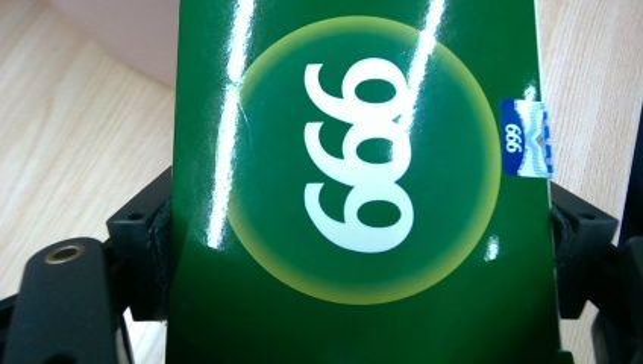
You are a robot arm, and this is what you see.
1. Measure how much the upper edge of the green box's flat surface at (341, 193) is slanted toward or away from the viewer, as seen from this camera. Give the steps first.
Normal (right, down, forward): (-0.01, -0.08, -1.00)
Result: away from the viewer by 3 degrees
